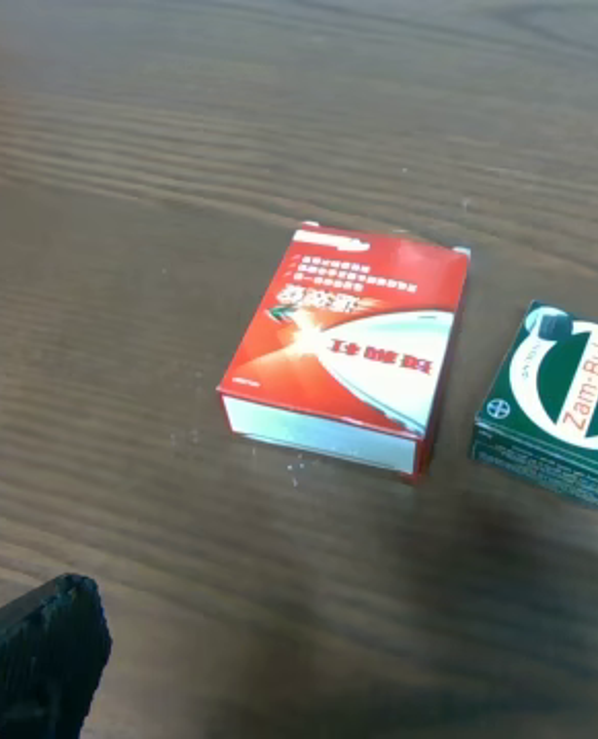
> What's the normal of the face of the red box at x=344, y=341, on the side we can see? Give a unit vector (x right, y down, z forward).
x=-0.09, y=-0.58, z=-0.81
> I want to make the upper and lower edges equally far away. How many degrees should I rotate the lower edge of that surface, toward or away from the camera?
Turn it away from the camera by 38 deg.
